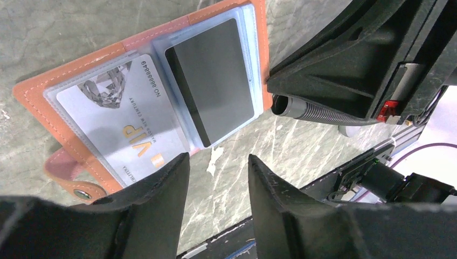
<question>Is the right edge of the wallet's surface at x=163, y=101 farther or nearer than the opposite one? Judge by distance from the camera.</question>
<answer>farther</answer>
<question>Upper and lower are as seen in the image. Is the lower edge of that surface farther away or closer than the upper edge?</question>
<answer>farther away</answer>
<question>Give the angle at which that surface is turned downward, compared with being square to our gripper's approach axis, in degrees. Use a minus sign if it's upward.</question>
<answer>-18</answer>
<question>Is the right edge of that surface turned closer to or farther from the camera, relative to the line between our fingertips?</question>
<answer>farther from the camera</answer>
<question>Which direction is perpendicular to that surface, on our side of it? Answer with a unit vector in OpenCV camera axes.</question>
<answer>x=0.55, y=0.45, z=-0.70</answer>
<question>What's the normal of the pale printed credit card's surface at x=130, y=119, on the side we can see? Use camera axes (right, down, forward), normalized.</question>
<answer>x=0.56, y=0.44, z=-0.70</answer>
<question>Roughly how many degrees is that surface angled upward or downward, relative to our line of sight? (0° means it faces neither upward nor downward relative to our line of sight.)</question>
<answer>downward by 25 deg</answer>
